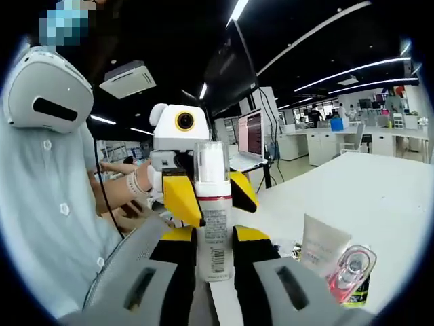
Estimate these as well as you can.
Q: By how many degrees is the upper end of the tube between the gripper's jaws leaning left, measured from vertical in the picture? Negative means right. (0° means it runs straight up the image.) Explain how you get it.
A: Ends: upper (211, 141); lower (218, 281)
Result: 3
